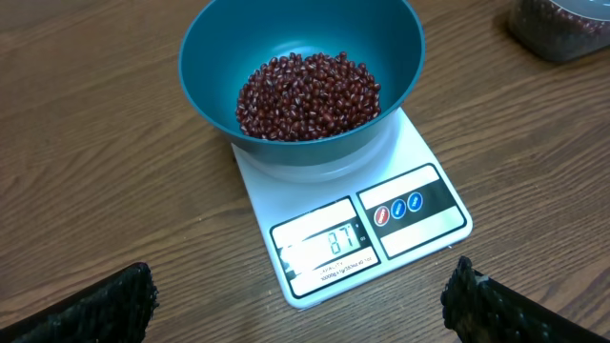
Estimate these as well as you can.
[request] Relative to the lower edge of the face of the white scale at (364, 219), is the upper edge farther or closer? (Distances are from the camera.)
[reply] farther
